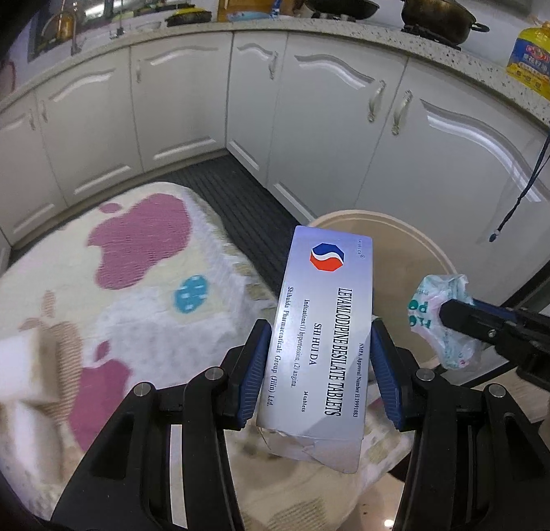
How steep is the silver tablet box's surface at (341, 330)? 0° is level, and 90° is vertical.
9°
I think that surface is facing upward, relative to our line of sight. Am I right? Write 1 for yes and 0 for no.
1
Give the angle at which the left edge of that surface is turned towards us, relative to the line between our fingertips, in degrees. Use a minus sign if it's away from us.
5
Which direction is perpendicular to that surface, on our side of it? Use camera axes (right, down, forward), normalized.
[-0.04, -0.51, -0.86]
